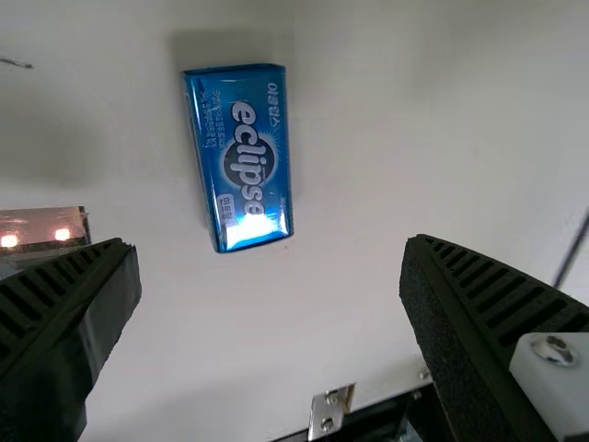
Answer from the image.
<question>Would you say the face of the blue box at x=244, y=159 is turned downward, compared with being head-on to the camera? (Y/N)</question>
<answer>Y</answer>
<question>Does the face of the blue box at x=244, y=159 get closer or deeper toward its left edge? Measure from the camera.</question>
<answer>Closer.</answer>
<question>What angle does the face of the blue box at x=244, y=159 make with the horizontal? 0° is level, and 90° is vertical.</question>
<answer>2 degrees.</answer>
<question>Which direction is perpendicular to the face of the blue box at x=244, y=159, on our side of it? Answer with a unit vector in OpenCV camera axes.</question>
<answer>x=0.36, y=0.46, z=-0.81</answer>
